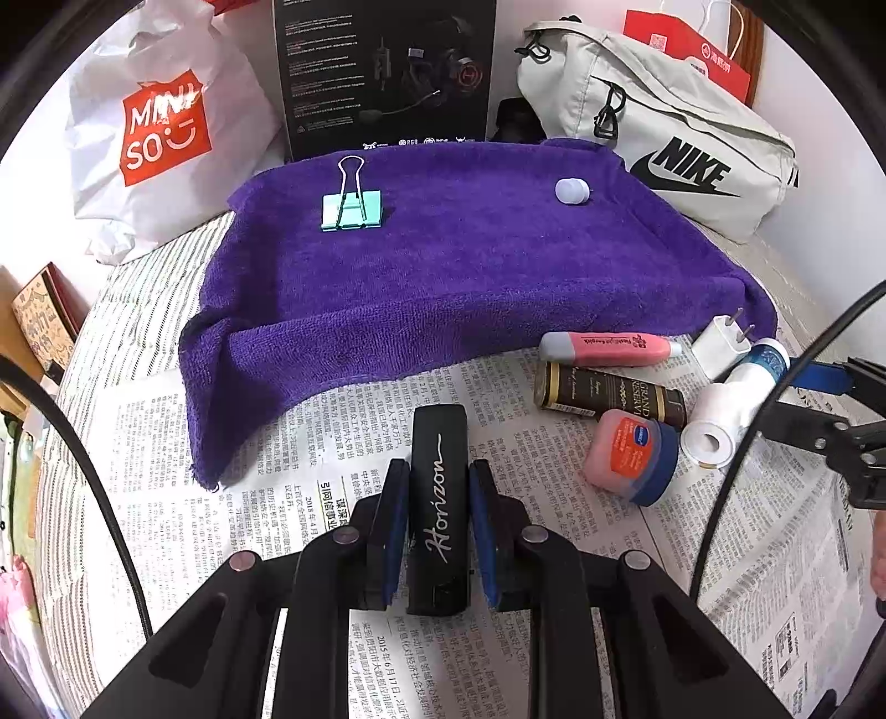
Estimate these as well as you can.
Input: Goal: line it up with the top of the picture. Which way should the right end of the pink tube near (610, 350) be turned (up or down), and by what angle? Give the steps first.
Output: Ends: right (681, 352); left (539, 348)
Result: turn it up by 1°
